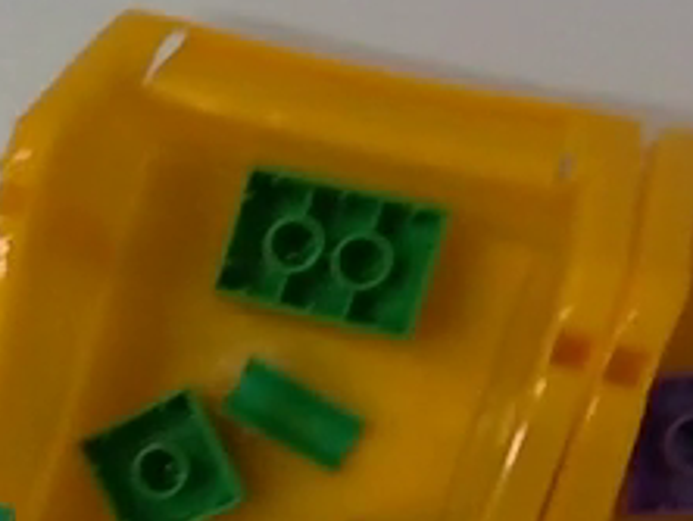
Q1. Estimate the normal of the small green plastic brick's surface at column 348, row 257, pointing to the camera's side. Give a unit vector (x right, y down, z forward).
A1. (-0.11, -0.07, -0.99)

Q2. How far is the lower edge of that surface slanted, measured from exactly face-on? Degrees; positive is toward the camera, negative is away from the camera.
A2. 4

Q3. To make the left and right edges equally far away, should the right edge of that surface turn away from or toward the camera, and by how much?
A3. Turn it away from the camera by 6°

